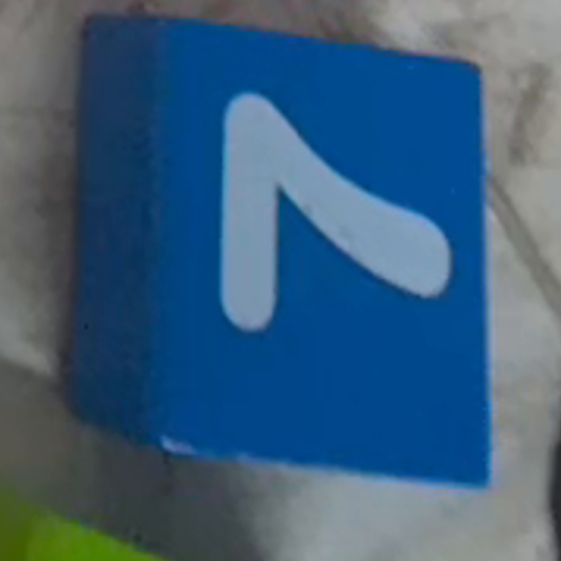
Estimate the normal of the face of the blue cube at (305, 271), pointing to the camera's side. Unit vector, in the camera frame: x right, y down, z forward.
x=0.49, y=0.07, z=-0.87
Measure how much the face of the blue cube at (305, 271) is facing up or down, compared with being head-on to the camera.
5 degrees down.
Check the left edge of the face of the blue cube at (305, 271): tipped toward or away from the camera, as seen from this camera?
Toward.
